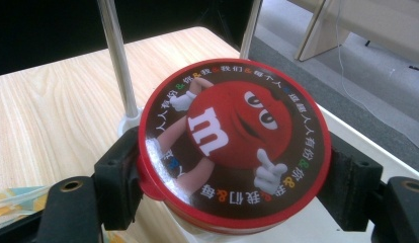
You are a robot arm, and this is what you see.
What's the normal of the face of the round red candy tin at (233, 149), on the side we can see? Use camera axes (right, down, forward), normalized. x=0.08, y=-0.47, z=-0.88
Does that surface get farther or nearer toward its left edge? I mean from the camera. Nearer
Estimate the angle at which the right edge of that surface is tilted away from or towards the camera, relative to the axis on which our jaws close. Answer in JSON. {"direction": "away", "degrees": 3}
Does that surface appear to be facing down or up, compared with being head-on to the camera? Up
